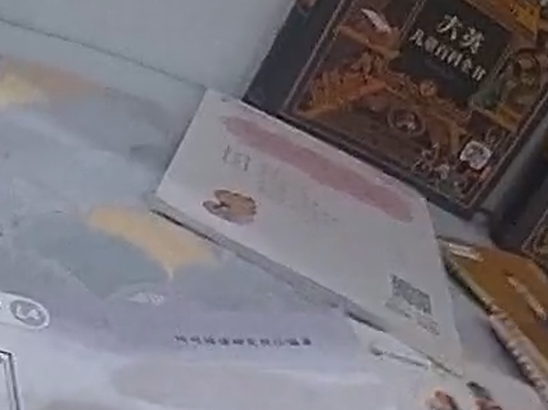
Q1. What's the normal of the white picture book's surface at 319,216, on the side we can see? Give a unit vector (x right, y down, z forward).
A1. x=0.45, y=-0.82, z=-0.36

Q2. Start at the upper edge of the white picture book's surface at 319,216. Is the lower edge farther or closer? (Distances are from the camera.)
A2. closer

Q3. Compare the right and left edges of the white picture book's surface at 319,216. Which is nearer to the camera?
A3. the left edge

